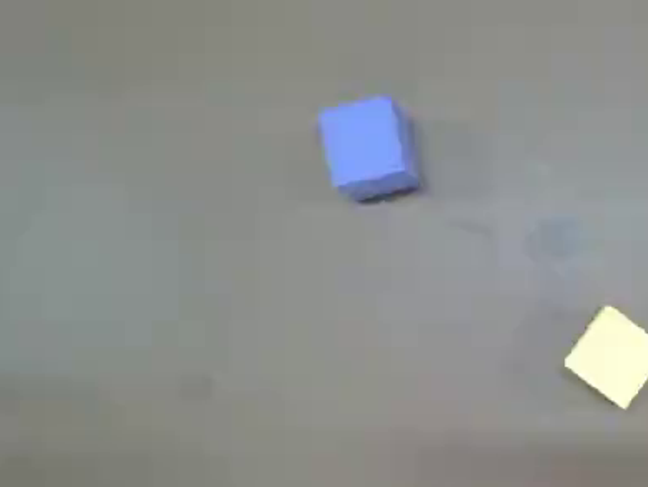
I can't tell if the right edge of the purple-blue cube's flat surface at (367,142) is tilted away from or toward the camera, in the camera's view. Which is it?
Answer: Toward.
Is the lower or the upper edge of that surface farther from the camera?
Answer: The upper edge.
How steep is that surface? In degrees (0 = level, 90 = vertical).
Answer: 1 deg.
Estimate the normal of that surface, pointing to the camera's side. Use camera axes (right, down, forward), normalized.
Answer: (-0.35, -0.12, -0.93)
